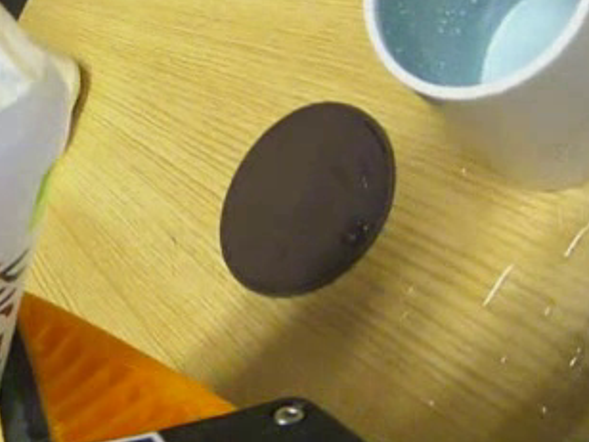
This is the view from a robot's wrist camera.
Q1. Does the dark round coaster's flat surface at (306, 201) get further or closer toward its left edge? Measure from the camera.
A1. further

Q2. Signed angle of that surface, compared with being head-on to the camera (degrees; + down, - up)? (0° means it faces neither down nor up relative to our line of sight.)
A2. -18

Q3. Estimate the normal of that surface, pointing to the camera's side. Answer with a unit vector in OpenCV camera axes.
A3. [-0.53, -0.24, -0.81]

